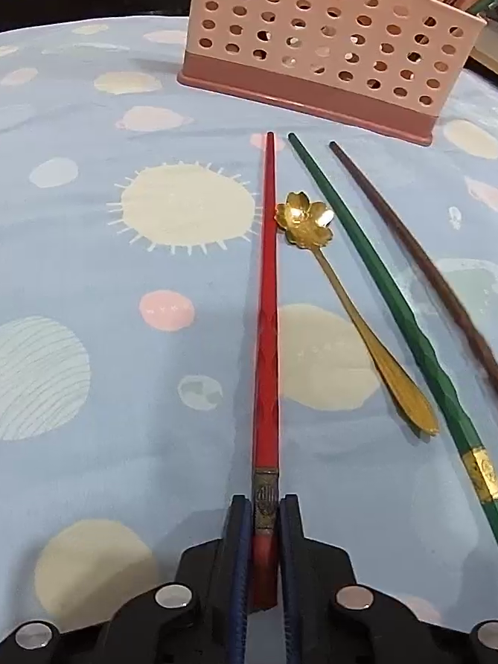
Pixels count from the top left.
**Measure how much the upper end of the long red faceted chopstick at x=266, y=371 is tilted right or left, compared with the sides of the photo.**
1 degree right

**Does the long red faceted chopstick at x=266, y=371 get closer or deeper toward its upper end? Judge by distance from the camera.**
deeper

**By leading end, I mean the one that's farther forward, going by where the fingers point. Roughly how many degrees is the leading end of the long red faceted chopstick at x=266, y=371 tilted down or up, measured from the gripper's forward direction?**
43 degrees up

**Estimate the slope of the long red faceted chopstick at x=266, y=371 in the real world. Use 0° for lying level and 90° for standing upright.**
2 degrees

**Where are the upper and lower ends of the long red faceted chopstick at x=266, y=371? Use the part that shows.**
x=270, y=132 and x=262, y=610

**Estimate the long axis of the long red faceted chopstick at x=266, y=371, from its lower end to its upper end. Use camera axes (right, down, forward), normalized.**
(0.04, -0.78, 0.63)

